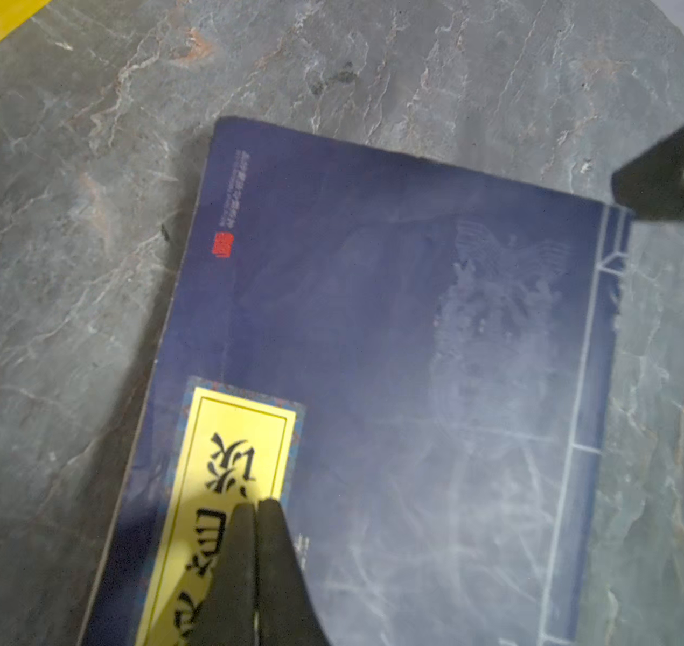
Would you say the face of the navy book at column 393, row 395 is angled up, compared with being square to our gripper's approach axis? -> Yes.
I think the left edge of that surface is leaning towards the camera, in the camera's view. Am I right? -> Yes.
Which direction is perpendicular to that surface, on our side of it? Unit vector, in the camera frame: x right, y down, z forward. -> (0.28, -0.15, -0.95)
